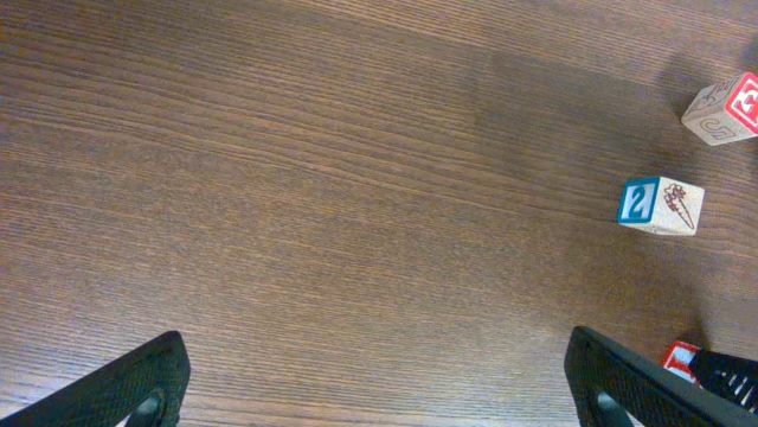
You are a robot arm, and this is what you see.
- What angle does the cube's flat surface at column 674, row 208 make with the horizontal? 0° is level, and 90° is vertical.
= 1 degree
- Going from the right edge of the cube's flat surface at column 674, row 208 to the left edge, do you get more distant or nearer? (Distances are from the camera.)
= nearer
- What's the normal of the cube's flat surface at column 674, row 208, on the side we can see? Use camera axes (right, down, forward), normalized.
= (0.08, -0.04, -1.00)
